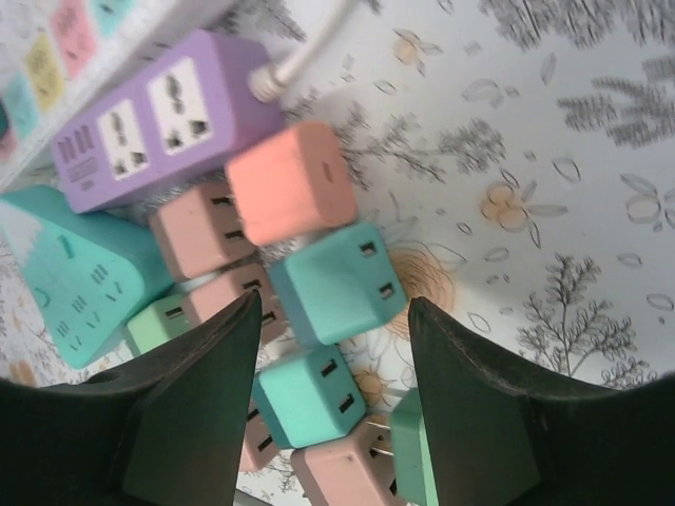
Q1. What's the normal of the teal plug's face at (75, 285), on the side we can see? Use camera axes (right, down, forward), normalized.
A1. (-0.43, 0.39, -0.81)

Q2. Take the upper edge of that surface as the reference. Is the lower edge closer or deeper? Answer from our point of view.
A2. Deeper

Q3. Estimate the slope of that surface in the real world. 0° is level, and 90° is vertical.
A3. 11°

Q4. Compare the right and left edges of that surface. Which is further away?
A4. The left edge

